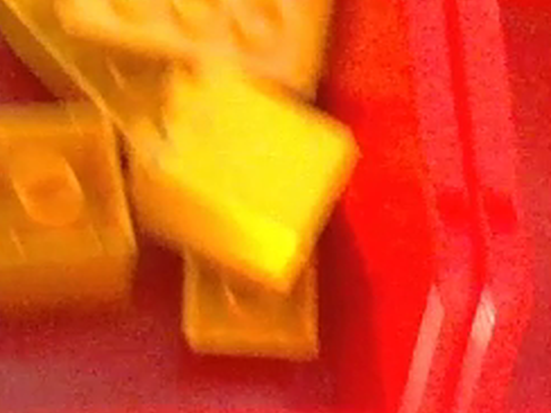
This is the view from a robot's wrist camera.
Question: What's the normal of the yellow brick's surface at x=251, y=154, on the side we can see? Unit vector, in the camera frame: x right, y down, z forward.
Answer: x=0.16, y=-0.35, z=-0.92

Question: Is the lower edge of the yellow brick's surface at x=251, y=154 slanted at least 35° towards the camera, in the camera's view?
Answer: No.

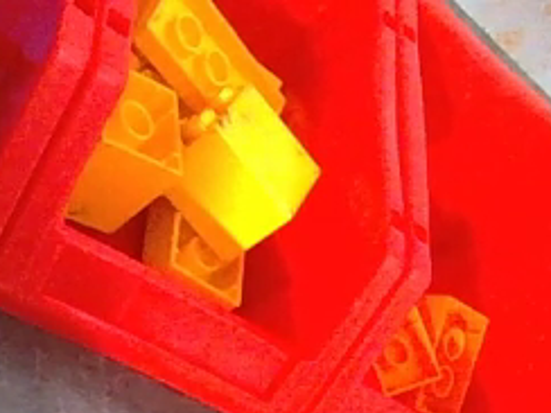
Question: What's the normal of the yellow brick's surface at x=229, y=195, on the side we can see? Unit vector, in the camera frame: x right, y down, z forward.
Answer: x=-0.25, y=0.44, z=-0.86

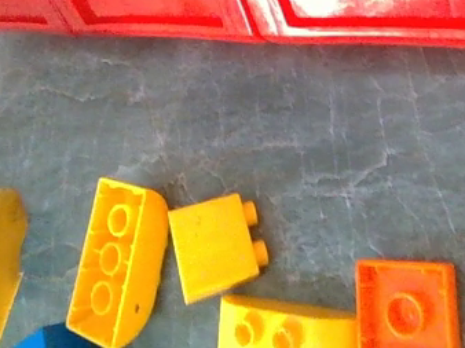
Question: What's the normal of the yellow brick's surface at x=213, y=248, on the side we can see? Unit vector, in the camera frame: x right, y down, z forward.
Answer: x=0.08, y=-0.27, z=-0.96

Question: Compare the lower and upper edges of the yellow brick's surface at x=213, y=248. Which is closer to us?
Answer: Lower.

